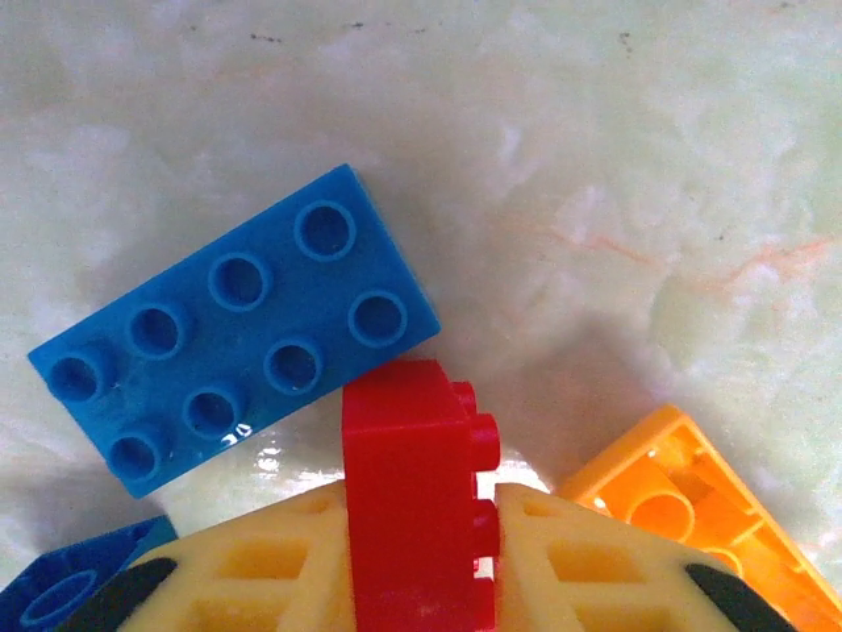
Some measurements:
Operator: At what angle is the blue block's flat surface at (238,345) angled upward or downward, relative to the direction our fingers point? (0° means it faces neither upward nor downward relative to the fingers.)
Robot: Up by 19°
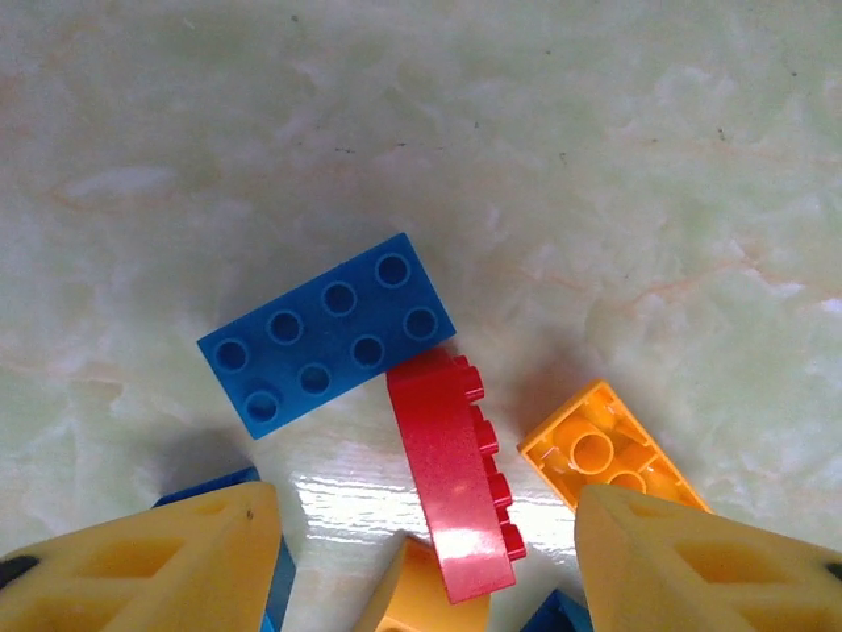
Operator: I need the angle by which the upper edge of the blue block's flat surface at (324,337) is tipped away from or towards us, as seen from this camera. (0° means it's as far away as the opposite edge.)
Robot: Towards by 7°
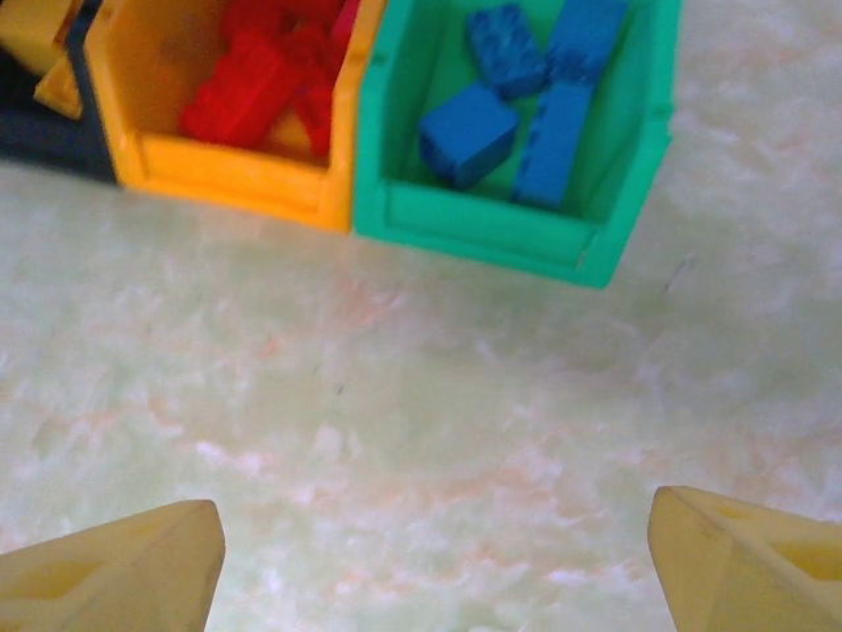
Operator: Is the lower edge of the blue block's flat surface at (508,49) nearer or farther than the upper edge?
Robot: Nearer
